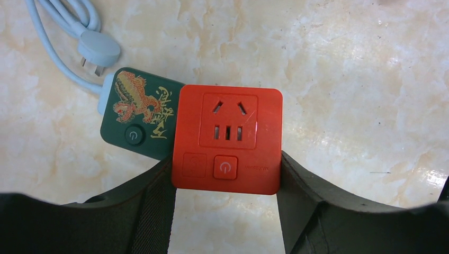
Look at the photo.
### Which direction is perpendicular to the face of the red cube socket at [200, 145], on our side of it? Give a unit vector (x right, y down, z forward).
[-0.04, -0.18, -0.98]

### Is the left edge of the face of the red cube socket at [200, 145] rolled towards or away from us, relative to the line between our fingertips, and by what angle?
2 degrees away

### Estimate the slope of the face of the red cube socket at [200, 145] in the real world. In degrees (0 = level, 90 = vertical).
14 degrees

